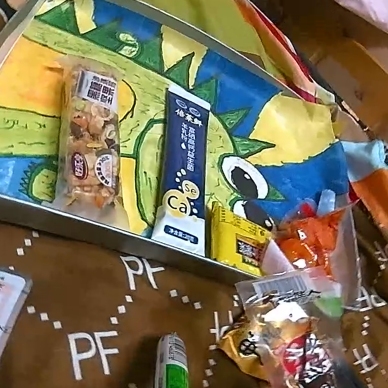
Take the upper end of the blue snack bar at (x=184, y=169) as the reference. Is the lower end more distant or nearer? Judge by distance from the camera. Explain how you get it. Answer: Ends: lower (x=177, y=254); upper (x=190, y=85)
Axis, upper to lower (right, down, forward): (-0.05, 0.79, -0.62)
Result: Nearer.
